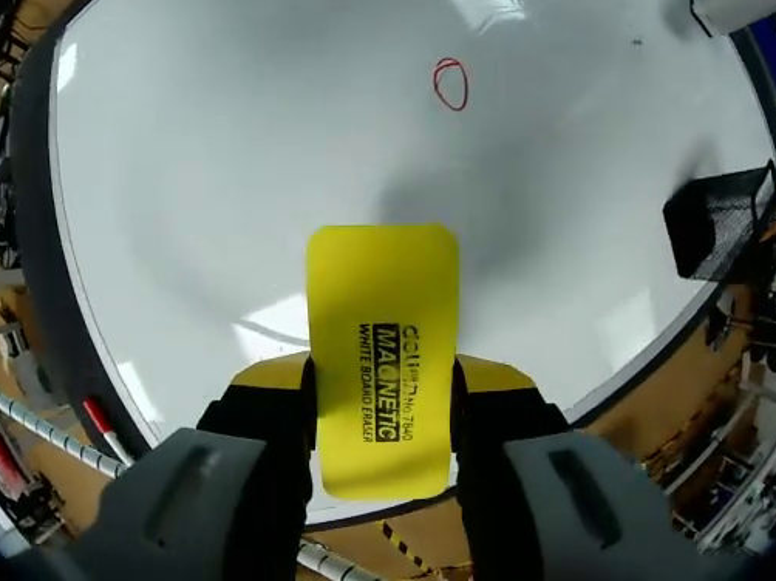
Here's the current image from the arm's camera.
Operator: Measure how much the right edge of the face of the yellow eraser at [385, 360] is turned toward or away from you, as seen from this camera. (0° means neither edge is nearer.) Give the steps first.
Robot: Normal (right, down, forward): [0.04, 0.08, -1.00]
Result: 2° away from me.
